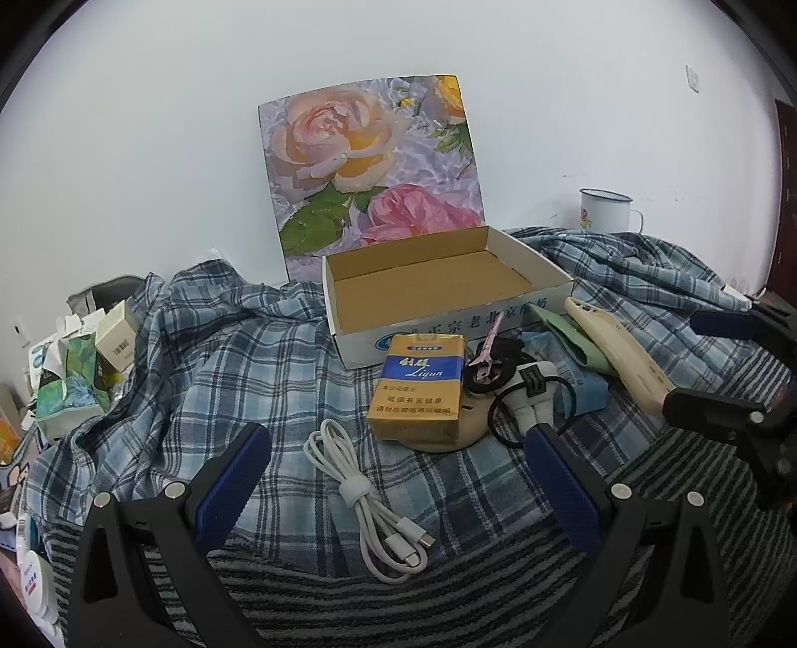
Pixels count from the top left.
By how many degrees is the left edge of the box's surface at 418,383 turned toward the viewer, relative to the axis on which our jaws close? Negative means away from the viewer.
-8
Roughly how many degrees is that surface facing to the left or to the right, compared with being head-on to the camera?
to the left by 7°
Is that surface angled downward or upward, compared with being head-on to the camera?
upward
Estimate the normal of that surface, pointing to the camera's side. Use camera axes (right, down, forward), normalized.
[-0.13, -0.85, -0.51]
